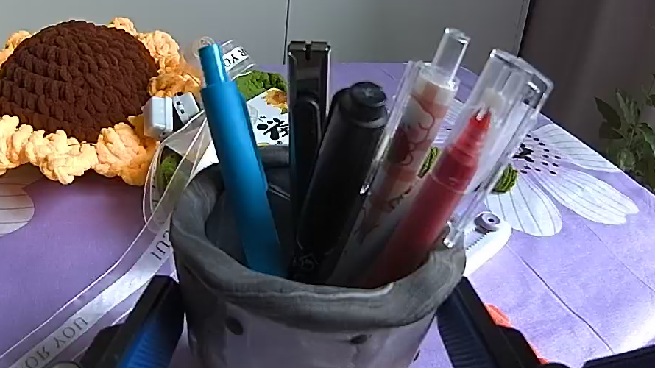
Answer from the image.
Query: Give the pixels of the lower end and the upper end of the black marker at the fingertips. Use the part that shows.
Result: <308, 282> and <368, 81>
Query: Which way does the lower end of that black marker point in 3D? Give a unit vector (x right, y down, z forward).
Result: (-0.22, 0.77, 0.60)
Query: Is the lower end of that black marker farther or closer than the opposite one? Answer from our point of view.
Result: Farther
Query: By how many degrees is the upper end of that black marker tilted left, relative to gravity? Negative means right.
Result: -7
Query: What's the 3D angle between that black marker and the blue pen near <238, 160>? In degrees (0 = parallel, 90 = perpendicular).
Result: 43 degrees
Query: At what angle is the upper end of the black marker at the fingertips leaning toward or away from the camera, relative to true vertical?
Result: Toward by 4 degrees
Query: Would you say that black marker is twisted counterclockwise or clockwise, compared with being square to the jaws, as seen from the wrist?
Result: Clockwise
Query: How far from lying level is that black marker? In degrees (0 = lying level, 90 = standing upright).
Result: 83 degrees
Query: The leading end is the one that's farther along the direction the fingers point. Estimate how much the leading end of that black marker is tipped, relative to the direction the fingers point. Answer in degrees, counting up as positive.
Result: -69
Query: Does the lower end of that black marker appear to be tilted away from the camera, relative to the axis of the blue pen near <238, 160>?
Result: Yes
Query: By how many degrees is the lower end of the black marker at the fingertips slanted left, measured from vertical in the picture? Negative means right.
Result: 17
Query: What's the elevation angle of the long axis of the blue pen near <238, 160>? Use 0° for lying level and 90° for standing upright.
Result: 54 degrees
